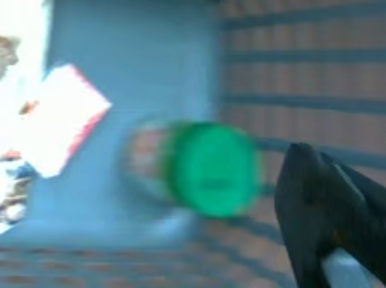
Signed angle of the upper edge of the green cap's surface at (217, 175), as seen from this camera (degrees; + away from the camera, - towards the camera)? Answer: -7
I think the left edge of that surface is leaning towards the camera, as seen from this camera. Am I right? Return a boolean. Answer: True
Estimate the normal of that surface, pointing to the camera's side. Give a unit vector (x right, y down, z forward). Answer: [0.57, 0.05, -0.82]
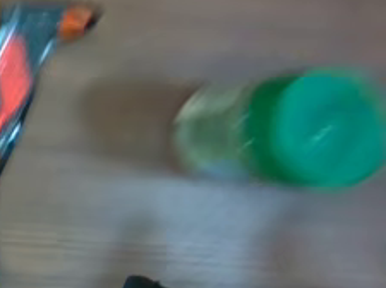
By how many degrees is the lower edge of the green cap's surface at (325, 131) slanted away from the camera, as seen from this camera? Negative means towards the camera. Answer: -5
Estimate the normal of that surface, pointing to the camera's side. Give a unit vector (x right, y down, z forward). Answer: [0.59, -0.04, -0.81]
